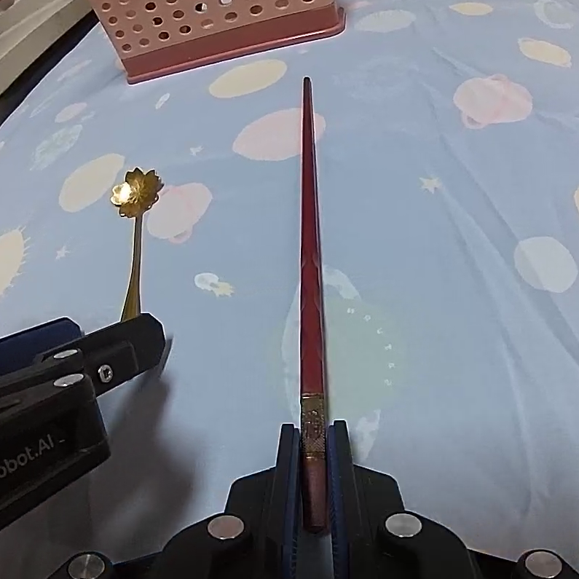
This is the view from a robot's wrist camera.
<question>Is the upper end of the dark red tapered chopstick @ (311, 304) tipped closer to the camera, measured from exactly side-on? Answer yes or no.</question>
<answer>No.</answer>
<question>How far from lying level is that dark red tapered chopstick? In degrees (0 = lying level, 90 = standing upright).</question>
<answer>2°.</answer>
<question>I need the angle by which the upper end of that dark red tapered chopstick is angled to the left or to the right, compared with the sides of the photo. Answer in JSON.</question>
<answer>{"direction": "left", "degrees": 1}</answer>
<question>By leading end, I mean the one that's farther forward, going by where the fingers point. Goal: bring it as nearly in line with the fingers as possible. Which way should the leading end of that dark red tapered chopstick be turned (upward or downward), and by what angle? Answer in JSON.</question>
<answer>{"turn": "down", "degrees": 42}</answer>
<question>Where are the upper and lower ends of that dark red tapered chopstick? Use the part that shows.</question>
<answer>(307, 76) and (316, 533)</answer>
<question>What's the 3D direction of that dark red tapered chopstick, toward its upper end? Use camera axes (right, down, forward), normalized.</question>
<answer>[0.01, -0.79, 0.61]</answer>
